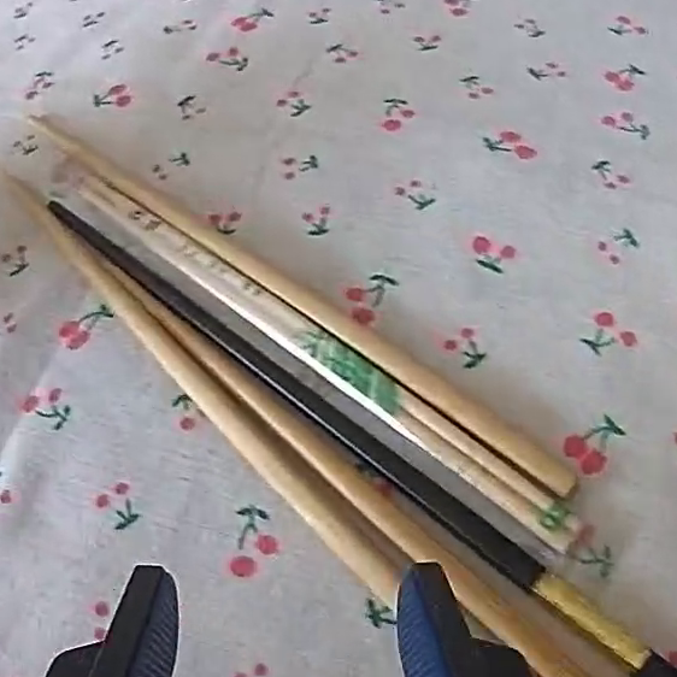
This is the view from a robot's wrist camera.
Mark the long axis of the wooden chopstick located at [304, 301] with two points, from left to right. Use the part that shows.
[29, 123] and [573, 490]
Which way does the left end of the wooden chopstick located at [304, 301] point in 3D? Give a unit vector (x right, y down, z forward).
x=-0.76, y=-0.52, z=0.39
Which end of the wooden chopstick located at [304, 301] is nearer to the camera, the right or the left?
The right end
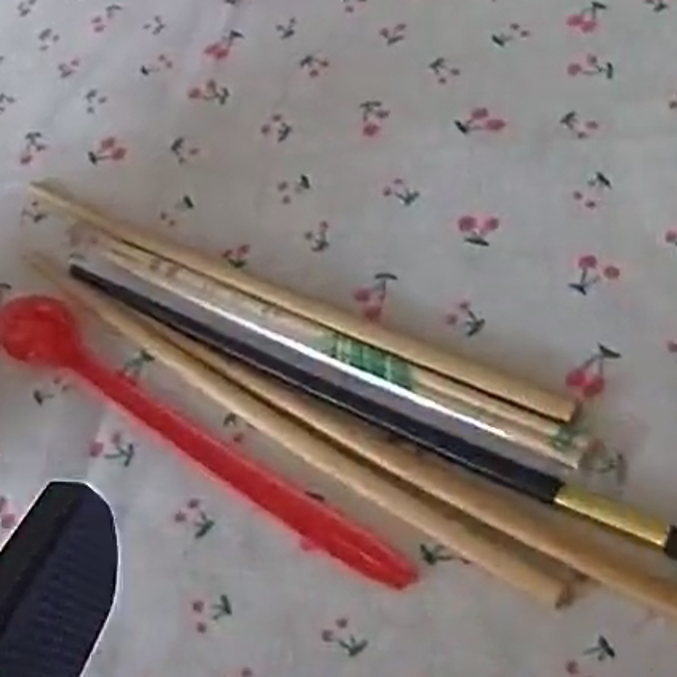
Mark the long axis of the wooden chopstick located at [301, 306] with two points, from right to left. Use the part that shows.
[575, 414] and [30, 191]
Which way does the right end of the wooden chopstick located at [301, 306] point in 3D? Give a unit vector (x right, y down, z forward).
x=0.81, y=0.33, z=-0.48
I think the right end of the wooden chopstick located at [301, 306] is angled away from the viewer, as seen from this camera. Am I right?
No
